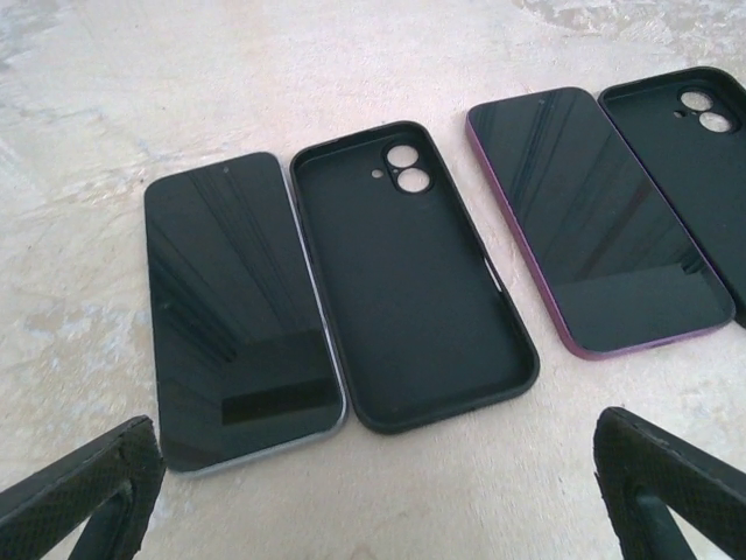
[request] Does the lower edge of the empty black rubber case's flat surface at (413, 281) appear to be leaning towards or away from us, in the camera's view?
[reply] towards
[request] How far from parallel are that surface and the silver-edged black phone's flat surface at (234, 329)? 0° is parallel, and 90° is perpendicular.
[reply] 1 degree
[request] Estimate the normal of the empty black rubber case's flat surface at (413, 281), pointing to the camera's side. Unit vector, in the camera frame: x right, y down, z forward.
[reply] x=-0.02, y=-0.50, z=-0.87
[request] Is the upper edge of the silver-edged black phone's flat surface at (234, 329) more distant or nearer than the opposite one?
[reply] more distant
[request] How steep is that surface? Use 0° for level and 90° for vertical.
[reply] 1 degree
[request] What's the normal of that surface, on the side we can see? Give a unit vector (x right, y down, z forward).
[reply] x=-0.04, y=-0.48, z=-0.87
